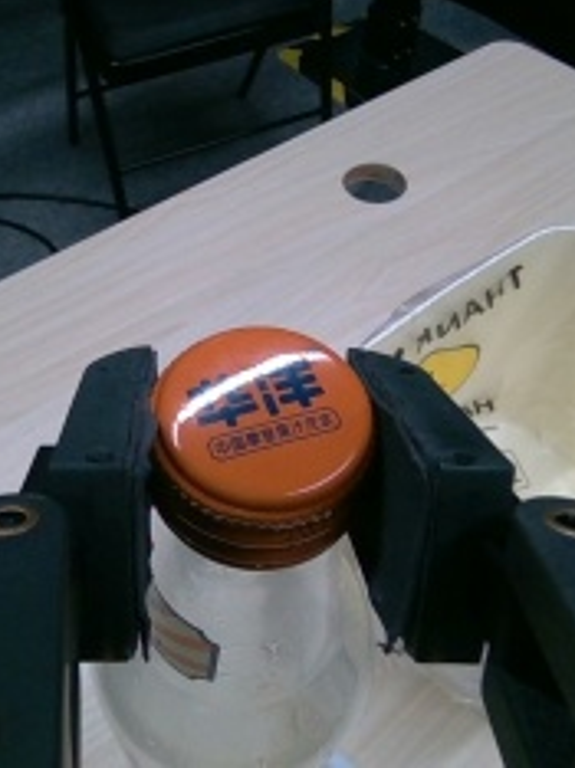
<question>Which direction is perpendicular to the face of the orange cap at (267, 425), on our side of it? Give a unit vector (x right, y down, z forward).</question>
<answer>x=0.08, y=-0.65, z=-0.76</answer>
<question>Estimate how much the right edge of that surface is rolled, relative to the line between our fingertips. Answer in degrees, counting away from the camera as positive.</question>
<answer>-1</answer>
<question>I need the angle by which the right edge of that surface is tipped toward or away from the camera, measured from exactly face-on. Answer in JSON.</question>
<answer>{"direction": "away", "degrees": 4}</answer>
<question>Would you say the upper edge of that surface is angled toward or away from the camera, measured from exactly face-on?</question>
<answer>away</answer>
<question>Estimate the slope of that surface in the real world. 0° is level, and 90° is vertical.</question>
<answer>6 deg</answer>
